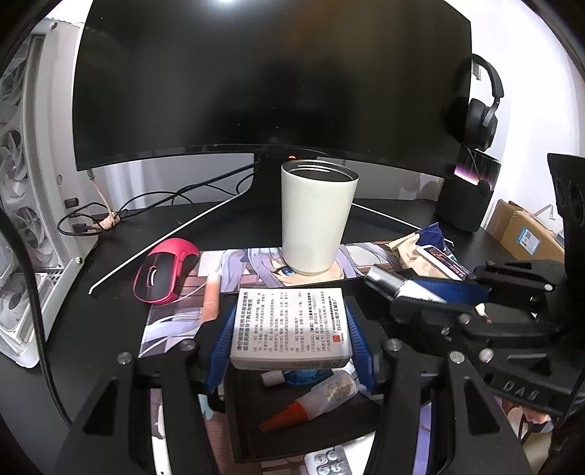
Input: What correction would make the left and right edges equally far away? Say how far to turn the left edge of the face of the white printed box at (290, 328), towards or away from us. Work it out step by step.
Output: Normal (right, down, forward): [0.02, -0.75, -0.66]
Result: Turn it 1° away from us.
